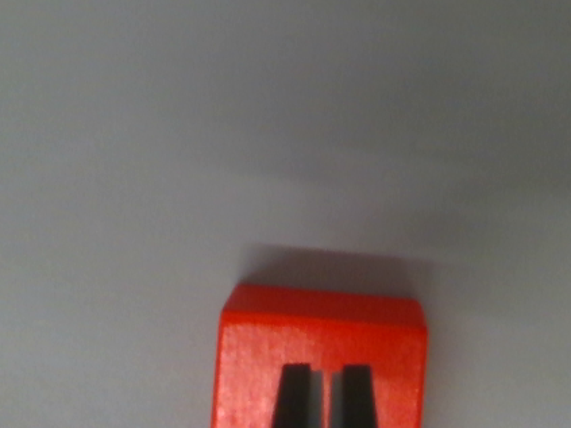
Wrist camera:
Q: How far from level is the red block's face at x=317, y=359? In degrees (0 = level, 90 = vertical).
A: 3°
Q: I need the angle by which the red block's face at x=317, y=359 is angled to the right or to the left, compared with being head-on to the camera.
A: to the left by 4°
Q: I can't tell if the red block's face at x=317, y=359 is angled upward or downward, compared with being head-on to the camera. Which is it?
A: downward
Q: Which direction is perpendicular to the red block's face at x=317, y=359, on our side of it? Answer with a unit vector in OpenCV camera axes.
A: (-0.11, 0.15, -0.98)
